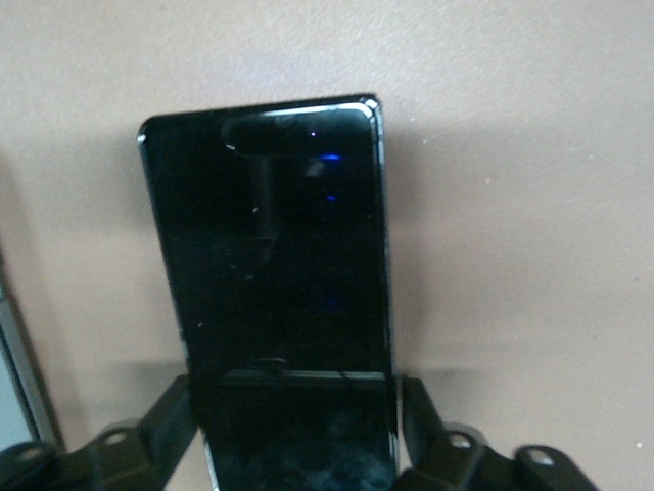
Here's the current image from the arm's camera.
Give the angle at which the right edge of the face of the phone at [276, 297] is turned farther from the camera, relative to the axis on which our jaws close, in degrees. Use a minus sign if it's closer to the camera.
-3
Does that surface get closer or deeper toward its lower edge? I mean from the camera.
Deeper
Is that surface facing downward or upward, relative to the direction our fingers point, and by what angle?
10 degrees down
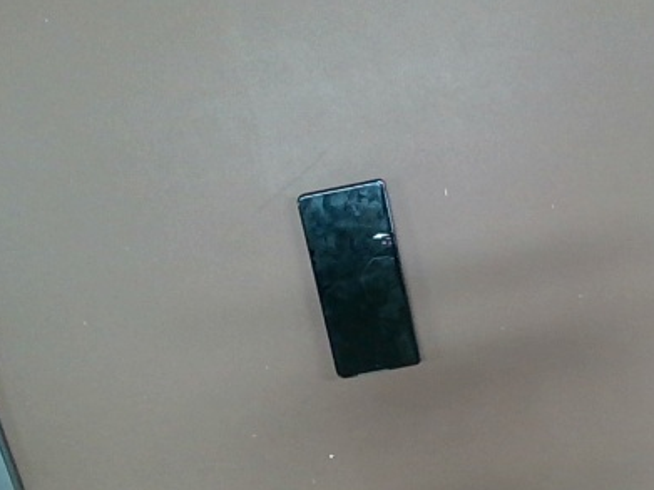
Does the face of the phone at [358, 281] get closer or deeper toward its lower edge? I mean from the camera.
Deeper
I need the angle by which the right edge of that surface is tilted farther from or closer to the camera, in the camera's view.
5 degrees closer
